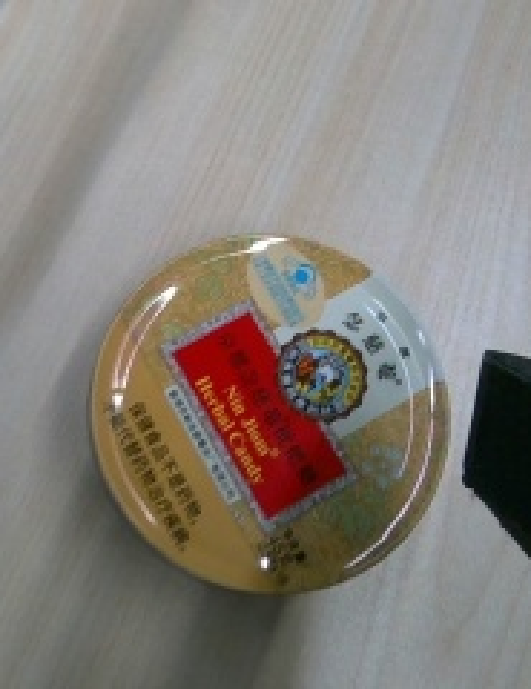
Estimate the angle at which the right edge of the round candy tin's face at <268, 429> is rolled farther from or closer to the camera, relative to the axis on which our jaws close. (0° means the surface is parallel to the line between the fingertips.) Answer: farther from the camera by 3°
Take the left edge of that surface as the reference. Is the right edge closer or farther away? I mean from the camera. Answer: farther away
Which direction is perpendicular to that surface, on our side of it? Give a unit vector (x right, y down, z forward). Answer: x=0.19, y=-0.24, z=-0.95
